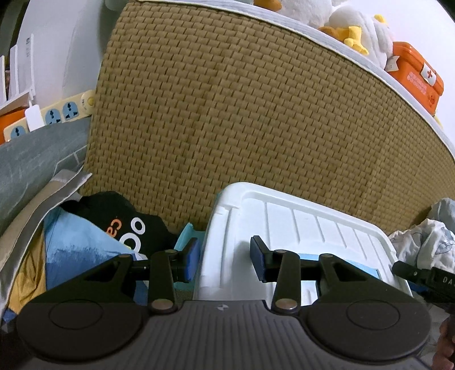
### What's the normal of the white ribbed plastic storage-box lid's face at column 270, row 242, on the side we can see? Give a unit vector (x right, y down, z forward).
x=0.33, y=-0.70, z=-0.63

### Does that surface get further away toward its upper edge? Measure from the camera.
yes

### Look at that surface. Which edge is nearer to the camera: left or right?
left

